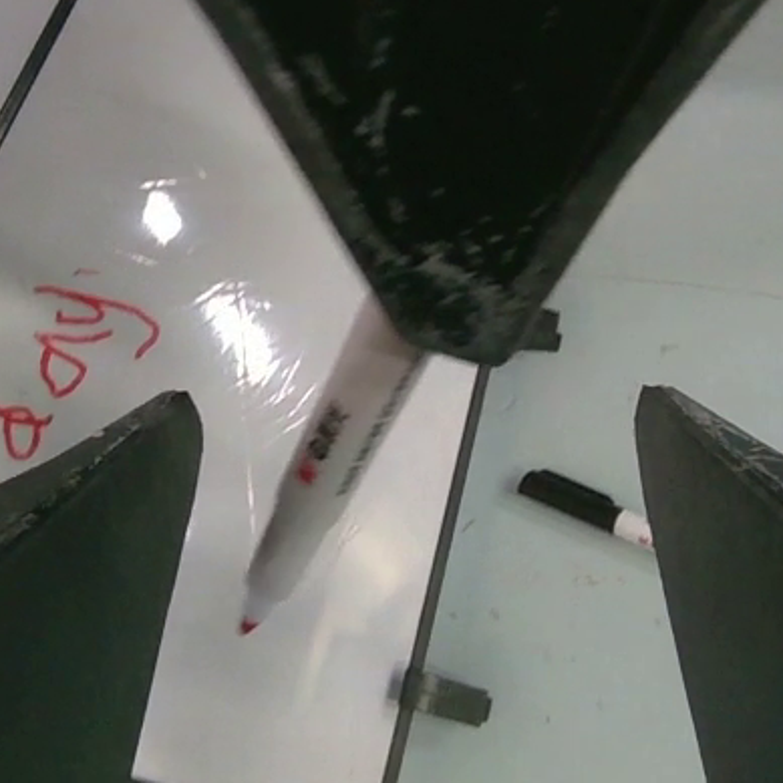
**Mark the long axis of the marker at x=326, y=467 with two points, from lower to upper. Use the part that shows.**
x=244, y=633 and x=403, y=313

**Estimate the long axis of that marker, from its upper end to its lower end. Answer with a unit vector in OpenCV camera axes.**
(-0.34, 0.64, 0.69)

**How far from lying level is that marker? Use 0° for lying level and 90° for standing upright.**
41°

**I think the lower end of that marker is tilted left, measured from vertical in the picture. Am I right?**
Yep

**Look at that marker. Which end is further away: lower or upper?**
The lower end

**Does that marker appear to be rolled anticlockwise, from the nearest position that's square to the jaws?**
Nope

